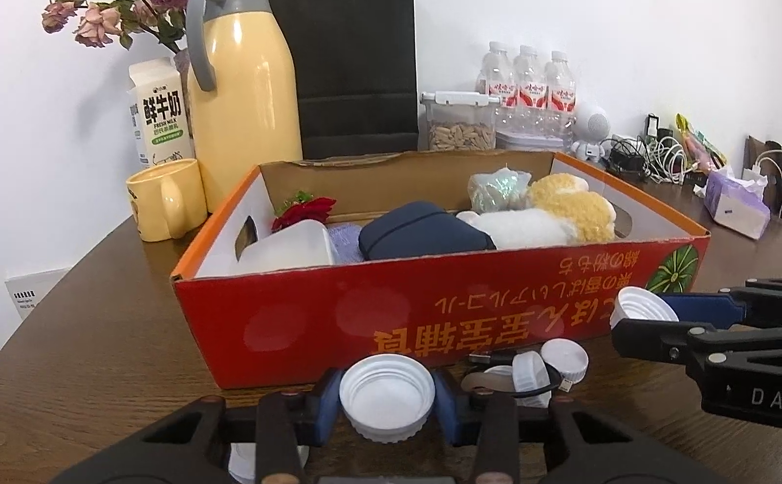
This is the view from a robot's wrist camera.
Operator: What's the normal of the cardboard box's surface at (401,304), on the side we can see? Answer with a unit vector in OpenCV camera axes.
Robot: x=0.16, y=0.47, z=-0.87
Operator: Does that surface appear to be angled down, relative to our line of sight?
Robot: yes
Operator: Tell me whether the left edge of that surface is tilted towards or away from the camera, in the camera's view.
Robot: towards
